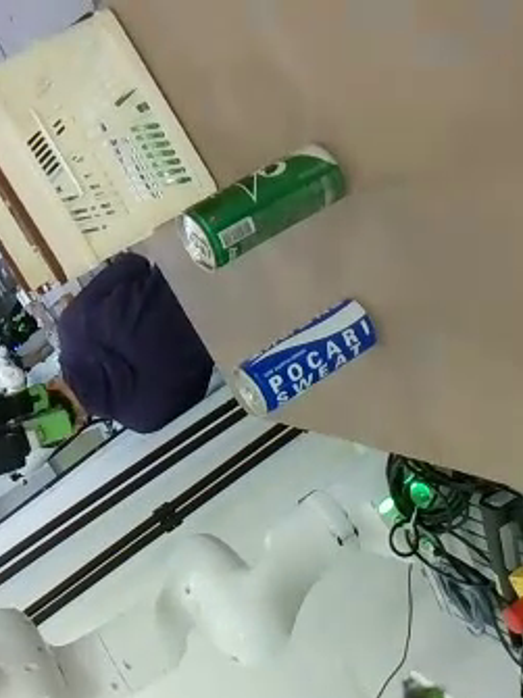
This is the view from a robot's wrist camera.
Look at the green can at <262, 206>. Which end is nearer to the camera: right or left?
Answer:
left
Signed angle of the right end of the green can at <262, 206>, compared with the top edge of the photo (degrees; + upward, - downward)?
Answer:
29
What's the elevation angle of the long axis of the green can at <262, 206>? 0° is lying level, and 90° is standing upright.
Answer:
86 degrees
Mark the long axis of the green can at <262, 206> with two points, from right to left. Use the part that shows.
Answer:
<338, 165> and <186, 249>
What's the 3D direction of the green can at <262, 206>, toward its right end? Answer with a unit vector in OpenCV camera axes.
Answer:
[0.82, -0.52, 0.25]
